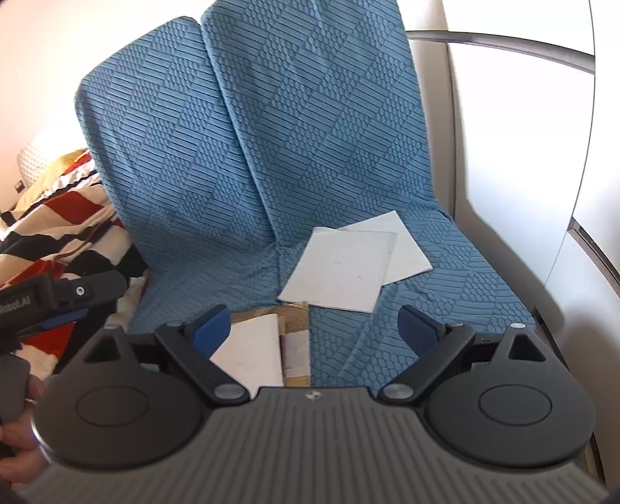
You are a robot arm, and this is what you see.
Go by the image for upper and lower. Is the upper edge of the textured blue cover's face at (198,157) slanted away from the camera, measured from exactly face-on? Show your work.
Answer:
Normal (right, down, forward): x=-0.06, y=0.57, z=-0.82
Result: No
